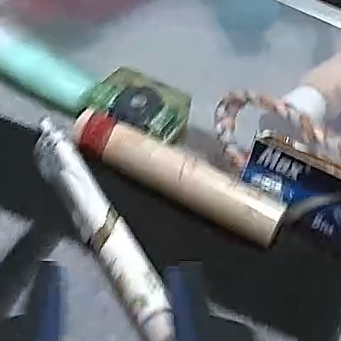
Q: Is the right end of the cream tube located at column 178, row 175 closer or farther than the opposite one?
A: Closer.
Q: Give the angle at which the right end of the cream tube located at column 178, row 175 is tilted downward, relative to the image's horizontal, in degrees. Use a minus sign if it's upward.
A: 29
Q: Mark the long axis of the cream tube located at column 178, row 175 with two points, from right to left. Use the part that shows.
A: column 278, row 229 and column 77, row 120
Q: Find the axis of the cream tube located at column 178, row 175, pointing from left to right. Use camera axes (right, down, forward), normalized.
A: [0.83, 0.45, -0.31]
